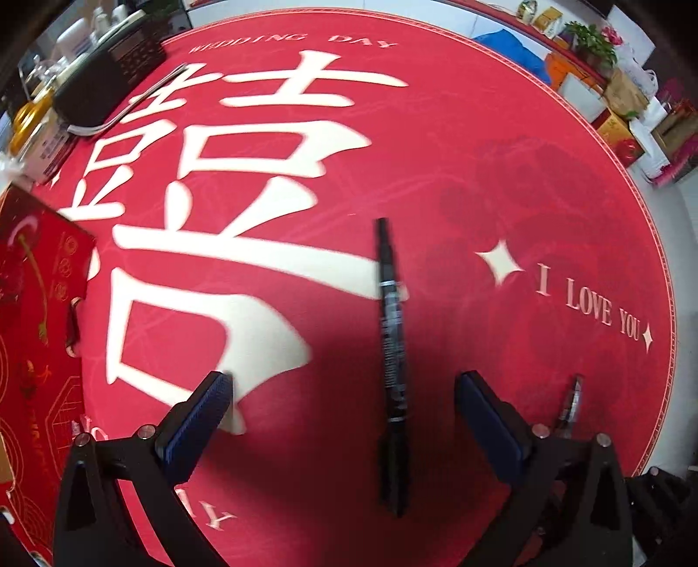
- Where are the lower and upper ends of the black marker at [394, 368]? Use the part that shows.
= [393, 517] and [383, 218]
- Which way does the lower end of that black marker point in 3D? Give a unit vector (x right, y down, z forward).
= x=0.04, y=0.97, z=-0.24
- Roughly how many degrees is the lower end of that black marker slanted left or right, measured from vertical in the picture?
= 2 deg right
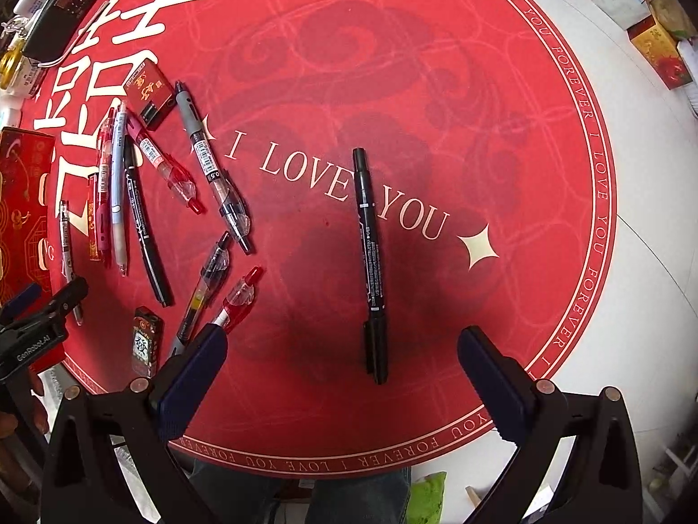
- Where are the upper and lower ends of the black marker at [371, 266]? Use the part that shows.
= [359, 147] and [380, 384]
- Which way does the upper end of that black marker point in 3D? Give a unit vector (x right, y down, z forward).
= x=-0.10, y=-0.98, z=-0.16
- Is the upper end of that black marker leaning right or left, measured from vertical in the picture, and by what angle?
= 5 deg left
